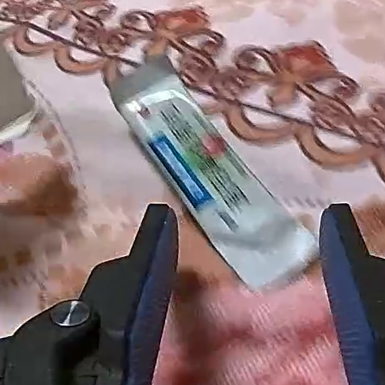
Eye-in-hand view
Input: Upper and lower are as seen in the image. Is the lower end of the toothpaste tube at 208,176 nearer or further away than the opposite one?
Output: nearer
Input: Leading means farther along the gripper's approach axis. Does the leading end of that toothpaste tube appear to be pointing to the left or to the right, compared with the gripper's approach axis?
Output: to the left
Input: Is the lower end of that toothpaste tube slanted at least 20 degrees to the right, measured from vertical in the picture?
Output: yes
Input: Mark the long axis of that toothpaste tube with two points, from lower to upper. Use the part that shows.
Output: 288,280 and 131,69
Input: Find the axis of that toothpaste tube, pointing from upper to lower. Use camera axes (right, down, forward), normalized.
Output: x=0.55, y=0.77, z=-0.32
